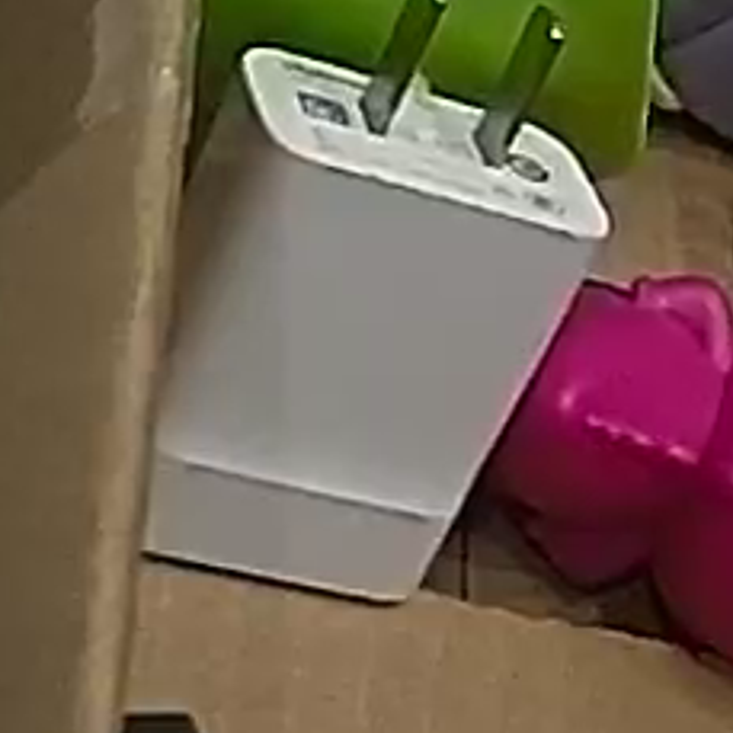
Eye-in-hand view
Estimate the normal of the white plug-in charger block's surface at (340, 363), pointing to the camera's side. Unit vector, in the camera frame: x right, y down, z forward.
[0.23, 0.54, -0.81]

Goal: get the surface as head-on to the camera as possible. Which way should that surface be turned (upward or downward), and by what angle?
Turn it 34° up.

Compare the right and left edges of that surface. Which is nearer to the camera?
Left.

